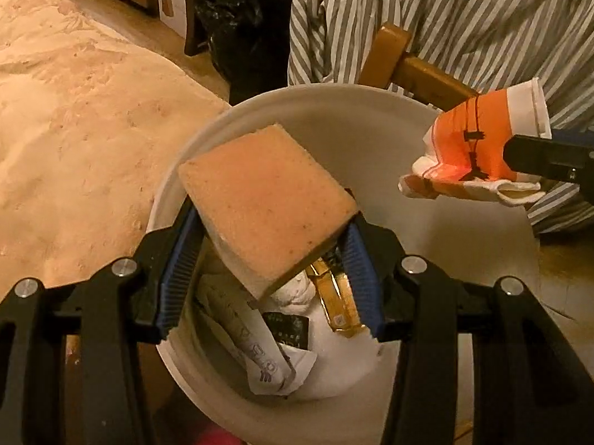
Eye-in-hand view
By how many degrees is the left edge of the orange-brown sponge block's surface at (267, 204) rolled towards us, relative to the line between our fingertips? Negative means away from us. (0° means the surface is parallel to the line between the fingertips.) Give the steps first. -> Normal (right, down, forward): (0.12, -0.39, -0.91)
Line between the fingertips: (1.00, -0.01, 0.09)
Result: 3
